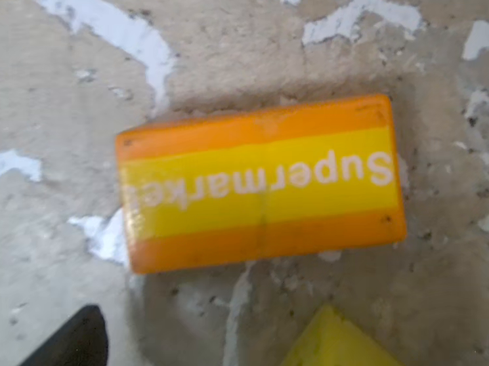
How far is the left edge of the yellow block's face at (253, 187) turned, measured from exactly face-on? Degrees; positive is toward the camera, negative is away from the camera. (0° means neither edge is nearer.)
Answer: -8
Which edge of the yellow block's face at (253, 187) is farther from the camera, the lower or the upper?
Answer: Lower
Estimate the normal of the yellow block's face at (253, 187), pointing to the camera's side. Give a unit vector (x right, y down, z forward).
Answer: x=-0.15, y=0.23, z=-0.96
